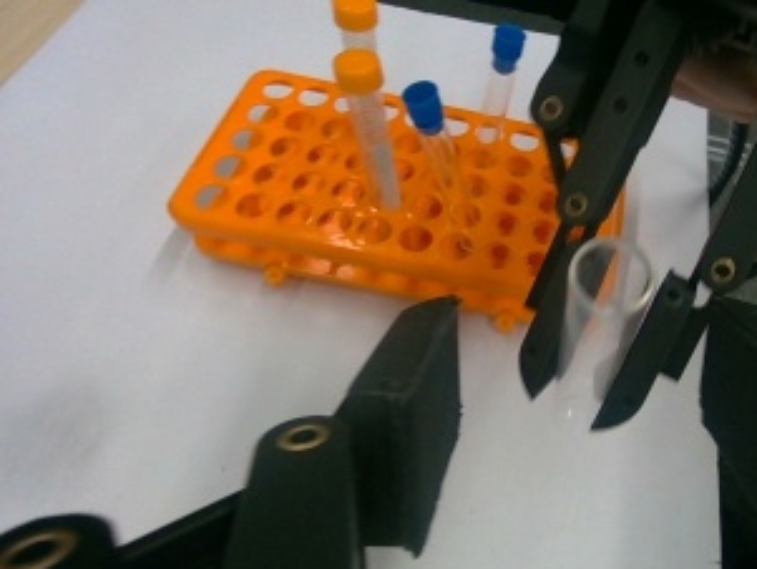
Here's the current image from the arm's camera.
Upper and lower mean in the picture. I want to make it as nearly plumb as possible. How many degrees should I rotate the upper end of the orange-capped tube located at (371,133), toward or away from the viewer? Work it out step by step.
Ends: upper (352,50); lower (390,209)
Axis, lower to upper (right, down, forward): (-0.18, -0.58, -0.80)
Up: (-0.12, -0.51, -0.85)
Result: turn it toward the viewer by 5 degrees
